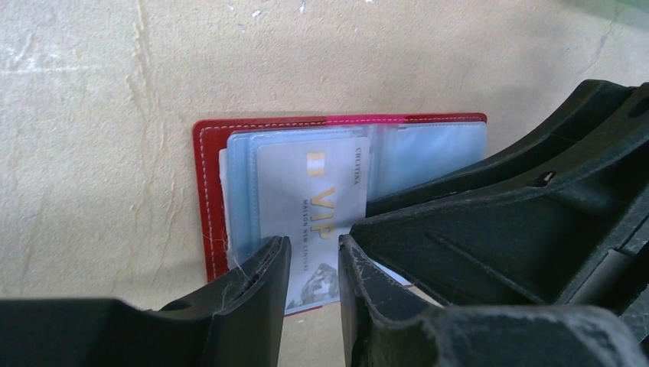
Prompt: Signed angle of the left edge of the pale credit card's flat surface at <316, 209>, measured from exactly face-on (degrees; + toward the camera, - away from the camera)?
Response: 24

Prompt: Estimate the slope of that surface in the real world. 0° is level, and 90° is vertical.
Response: 1°.

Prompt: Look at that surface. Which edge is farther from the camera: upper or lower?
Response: The lower edge.

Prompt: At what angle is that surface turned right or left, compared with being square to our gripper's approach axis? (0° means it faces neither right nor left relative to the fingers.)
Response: Right by 28°.

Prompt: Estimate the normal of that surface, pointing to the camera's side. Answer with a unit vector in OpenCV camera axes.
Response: [0.40, 0.25, -0.88]

